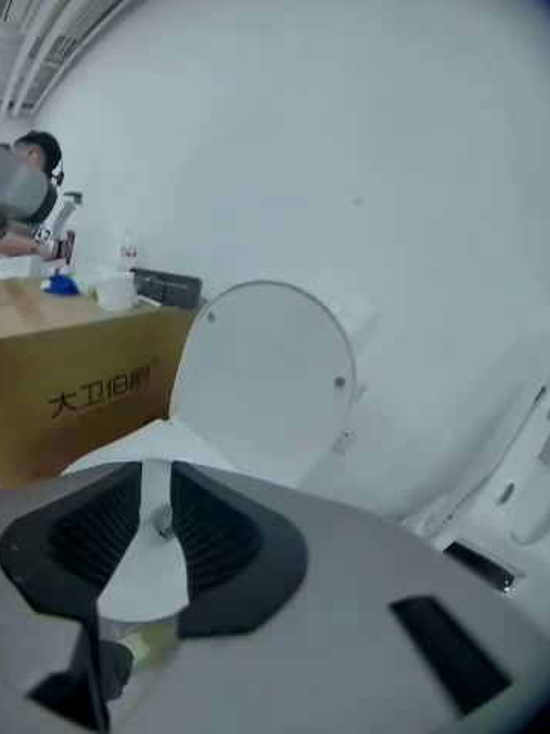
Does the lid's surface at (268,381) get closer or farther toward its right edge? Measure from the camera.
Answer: Closer
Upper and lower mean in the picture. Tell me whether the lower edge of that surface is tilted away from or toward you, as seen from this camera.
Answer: Away from me
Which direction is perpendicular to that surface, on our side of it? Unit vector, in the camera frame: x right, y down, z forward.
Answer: [-0.36, 0.19, -0.91]
